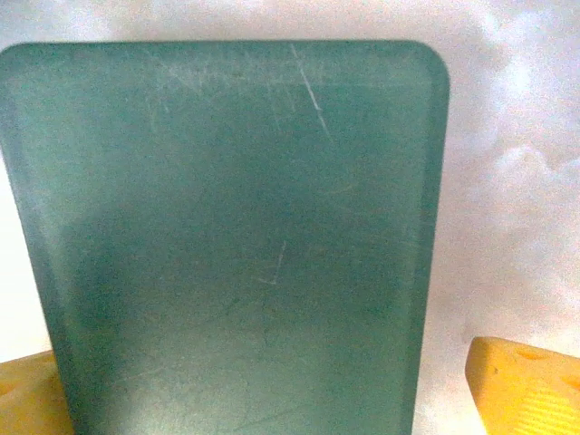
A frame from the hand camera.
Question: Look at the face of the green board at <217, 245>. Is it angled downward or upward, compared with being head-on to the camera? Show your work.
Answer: Normal (right, down, forward): x=0.09, y=0.28, z=-0.96
Result: down

